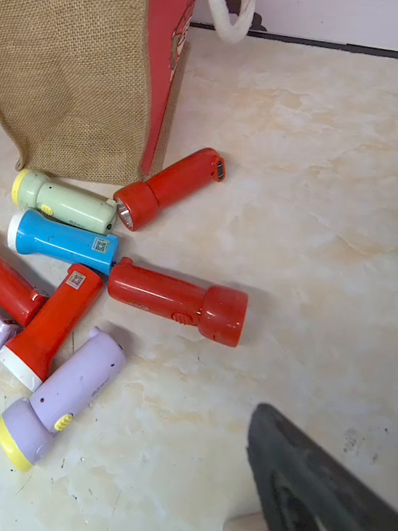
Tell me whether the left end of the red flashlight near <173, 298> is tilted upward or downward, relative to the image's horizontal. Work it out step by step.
Ends: left <109, 275>; right <244, 324>
Result: up
